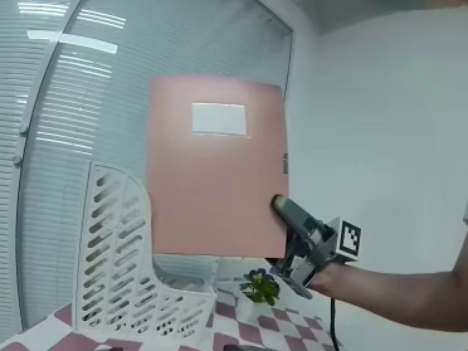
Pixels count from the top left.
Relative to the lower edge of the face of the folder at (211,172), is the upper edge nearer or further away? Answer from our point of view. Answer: further away
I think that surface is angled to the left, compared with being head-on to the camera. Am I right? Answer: no
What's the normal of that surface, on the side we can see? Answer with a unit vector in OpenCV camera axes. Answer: [0.28, -0.23, -0.93]
